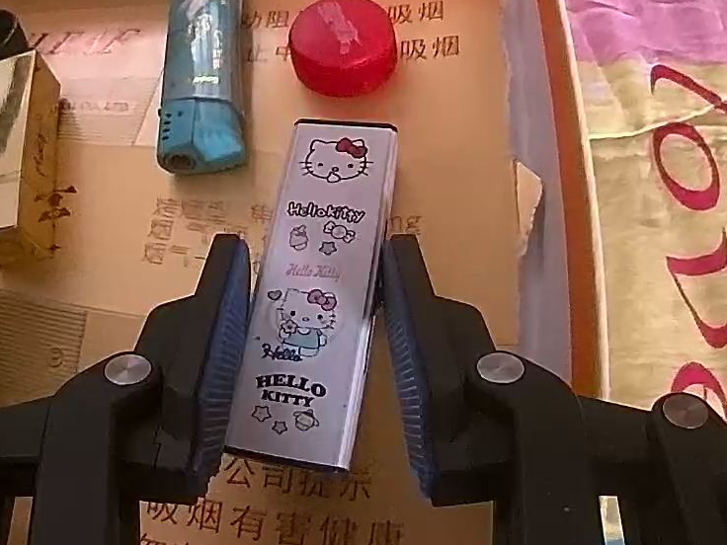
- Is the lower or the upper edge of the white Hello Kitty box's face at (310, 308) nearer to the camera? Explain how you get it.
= Normal (right, down, forward): (-0.03, -0.34, -0.94)
Result: Lower.
